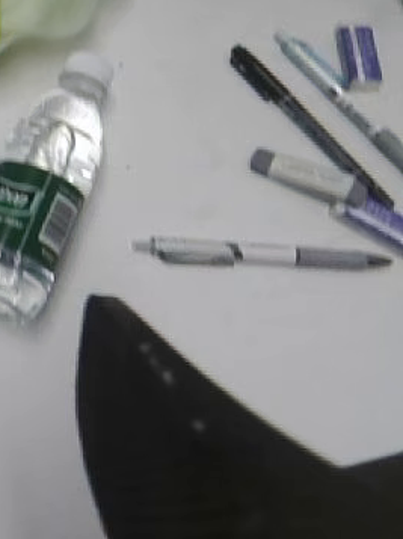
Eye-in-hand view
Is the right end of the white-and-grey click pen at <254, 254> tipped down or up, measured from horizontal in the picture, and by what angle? Down by 3°
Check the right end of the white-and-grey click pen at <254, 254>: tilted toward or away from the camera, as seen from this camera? Away from the camera
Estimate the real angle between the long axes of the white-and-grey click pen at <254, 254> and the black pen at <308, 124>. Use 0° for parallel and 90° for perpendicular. 51°
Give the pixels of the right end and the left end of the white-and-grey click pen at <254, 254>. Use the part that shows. <391, 262> and <133, 248>
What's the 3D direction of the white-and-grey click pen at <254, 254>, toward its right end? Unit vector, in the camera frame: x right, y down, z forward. x=0.97, y=0.03, z=0.22
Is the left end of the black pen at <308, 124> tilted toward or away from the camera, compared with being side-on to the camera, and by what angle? Away from the camera by 5°
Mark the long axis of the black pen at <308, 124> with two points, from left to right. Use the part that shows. <231, 50> and <391, 205>
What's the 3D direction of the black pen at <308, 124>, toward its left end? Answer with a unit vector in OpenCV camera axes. x=-0.63, y=-0.77, z=0.02
